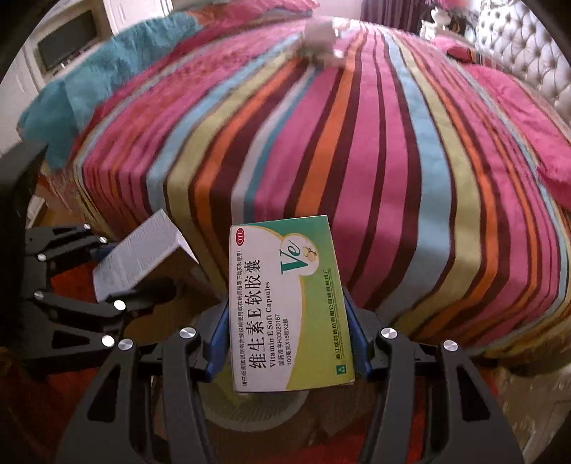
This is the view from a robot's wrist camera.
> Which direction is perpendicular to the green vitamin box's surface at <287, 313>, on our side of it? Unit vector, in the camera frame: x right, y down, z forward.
(-0.07, -0.51, -0.86)
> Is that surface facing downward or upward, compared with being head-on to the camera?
Up.
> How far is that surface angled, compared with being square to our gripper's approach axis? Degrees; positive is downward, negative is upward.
-45
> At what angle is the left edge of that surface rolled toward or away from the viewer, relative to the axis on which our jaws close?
Away by 3 degrees.
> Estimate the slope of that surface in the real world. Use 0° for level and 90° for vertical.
3 degrees.
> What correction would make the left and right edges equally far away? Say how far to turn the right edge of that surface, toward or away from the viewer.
Turn it away from the viewer by 3 degrees.
